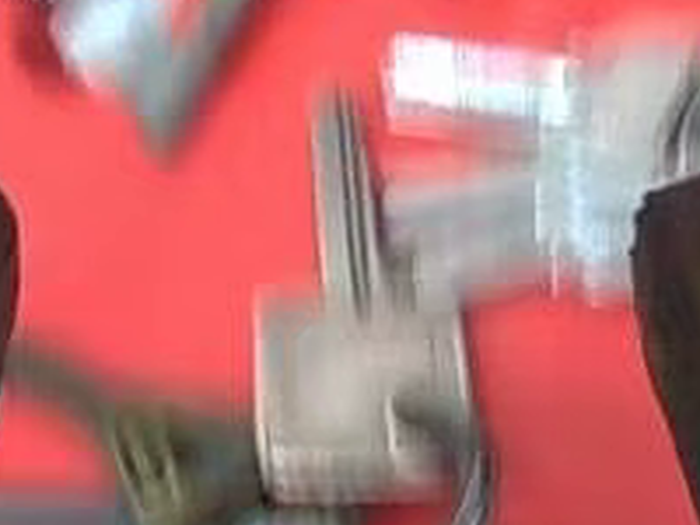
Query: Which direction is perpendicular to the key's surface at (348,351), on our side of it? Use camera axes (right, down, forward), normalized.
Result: [-0.23, -0.60, -0.77]
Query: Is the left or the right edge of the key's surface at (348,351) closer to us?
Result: the right edge
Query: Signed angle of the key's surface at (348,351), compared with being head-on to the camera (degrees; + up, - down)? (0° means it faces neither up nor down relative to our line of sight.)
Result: 34
